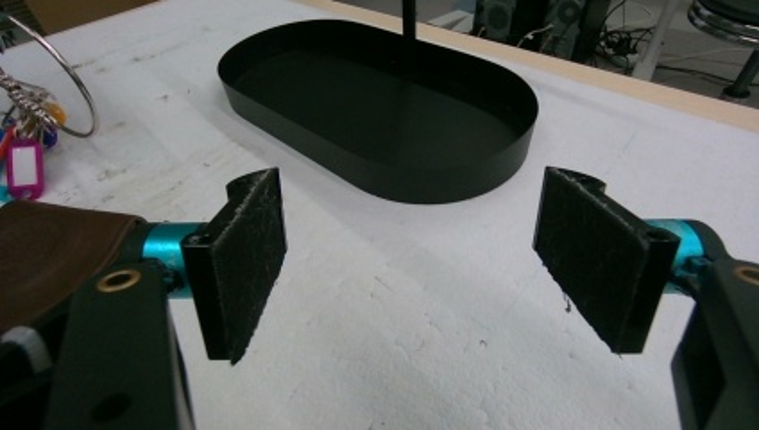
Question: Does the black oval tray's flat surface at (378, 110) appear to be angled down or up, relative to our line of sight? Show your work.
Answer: Normal (right, down, forward): x=-0.08, y=-0.68, z=-0.73
Result: Up

